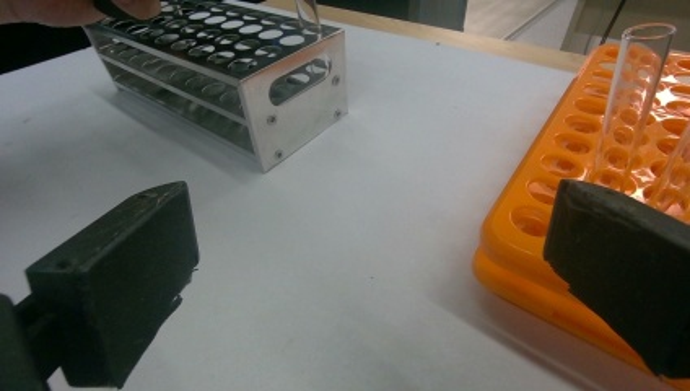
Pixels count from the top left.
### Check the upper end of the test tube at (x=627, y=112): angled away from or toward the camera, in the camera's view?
toward the camera

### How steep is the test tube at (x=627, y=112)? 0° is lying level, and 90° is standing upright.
69 degrees

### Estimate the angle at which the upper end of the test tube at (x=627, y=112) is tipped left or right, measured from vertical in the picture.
right by 14 degrees

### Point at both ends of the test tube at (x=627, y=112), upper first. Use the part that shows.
(x=650, y=24) and (x=608, y=190)

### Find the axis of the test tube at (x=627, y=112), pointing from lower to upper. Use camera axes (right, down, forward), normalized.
[-0.39, -0.57, -0.72]

